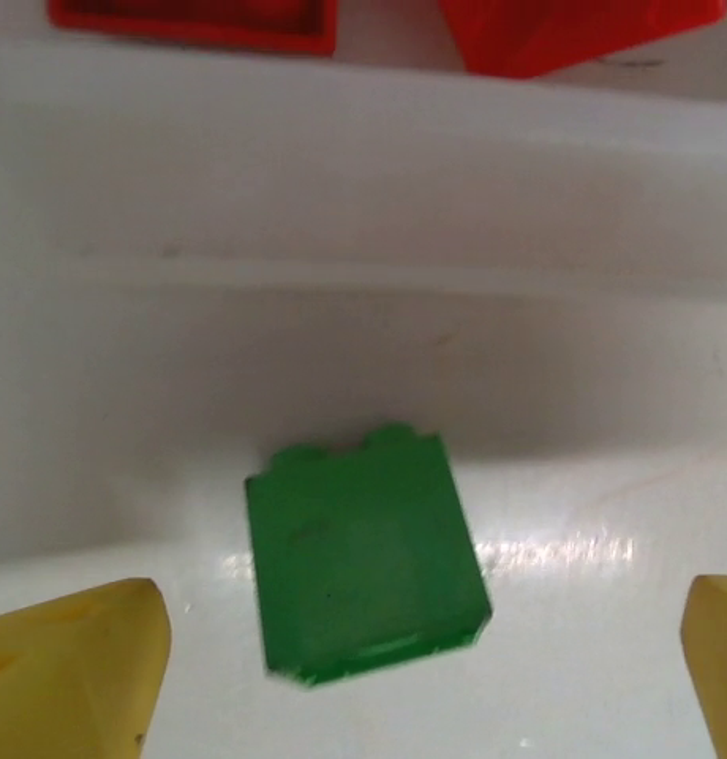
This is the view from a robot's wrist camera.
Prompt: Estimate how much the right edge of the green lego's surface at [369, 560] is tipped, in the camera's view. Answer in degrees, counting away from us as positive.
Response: -6

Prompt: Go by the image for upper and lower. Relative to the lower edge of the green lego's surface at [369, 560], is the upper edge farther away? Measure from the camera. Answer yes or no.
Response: Yes

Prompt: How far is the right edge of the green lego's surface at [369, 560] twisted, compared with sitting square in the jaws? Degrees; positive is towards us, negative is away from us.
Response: 1

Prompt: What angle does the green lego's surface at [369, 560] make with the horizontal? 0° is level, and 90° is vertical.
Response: 45 degrees

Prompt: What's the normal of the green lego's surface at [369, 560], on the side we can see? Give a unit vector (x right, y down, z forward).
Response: [-0.10, -0.47, -0.87]

